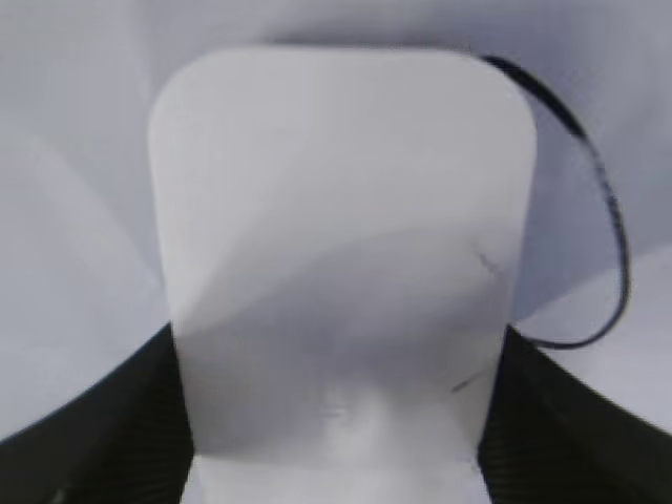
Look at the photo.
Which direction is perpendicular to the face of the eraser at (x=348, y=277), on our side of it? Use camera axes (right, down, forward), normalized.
x=-0.04, y=0.39, z=-0.92
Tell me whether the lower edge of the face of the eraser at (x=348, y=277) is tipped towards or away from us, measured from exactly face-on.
away
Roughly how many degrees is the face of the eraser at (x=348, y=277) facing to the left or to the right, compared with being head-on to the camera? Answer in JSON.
{"direction": "left", "degrees": 1}
